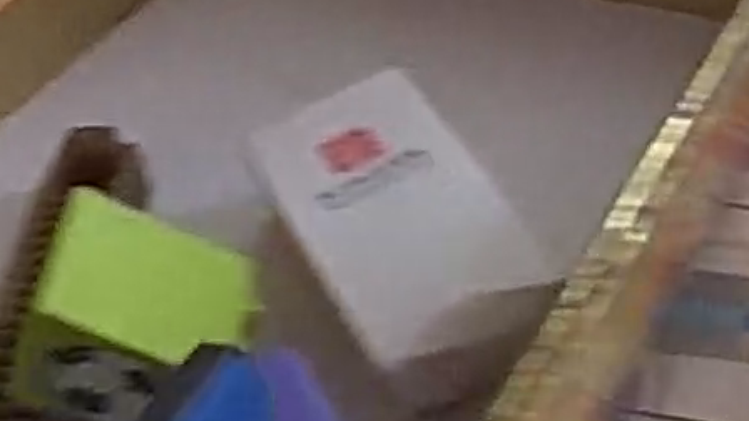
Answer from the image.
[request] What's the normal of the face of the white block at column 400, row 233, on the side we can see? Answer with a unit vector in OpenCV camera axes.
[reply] (-0.17, -0.69, -0.70)
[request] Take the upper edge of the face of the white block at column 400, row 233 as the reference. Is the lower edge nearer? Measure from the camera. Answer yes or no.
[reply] yes
